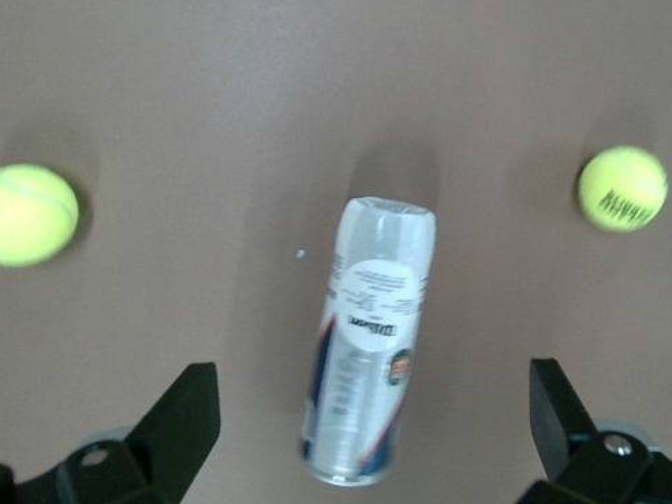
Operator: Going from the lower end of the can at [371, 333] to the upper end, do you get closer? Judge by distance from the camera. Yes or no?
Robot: Yes.
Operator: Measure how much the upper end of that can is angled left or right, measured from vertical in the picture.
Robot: 12 degrees right.
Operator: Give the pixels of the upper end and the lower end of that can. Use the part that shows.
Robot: [398, 202] and [340, 485]
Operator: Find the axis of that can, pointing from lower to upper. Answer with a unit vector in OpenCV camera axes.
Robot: x=0.19, y=-0.96, z=-0.18
